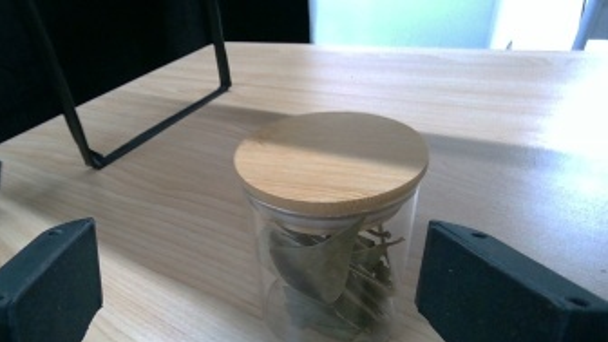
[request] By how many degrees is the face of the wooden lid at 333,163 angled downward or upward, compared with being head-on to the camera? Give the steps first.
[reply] Normal (right, down, forward): (-0.06, -0.85, -0.53)
Result: Upward by 59 degrees
